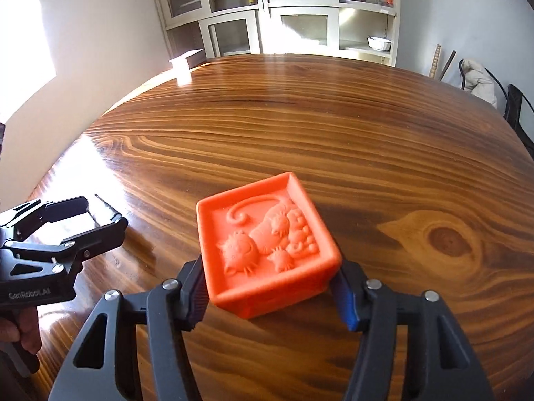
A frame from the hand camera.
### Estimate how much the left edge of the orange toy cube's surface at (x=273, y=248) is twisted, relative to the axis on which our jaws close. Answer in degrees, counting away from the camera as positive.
5

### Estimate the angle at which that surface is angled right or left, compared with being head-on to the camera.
4 degrees left

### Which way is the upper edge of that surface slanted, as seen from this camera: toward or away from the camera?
away from the camera

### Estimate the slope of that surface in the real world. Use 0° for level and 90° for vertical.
2 degrees

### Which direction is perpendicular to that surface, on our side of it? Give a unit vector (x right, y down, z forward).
[-0.09, -0.60, -0.80]

